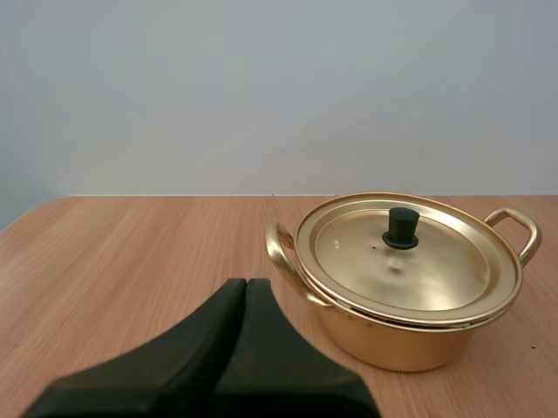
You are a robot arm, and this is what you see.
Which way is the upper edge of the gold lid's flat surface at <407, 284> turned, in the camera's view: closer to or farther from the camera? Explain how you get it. Normal (right, down, forward): x=-0.02, y=-0.88, z=-0.48
Result: Farther from the camera.
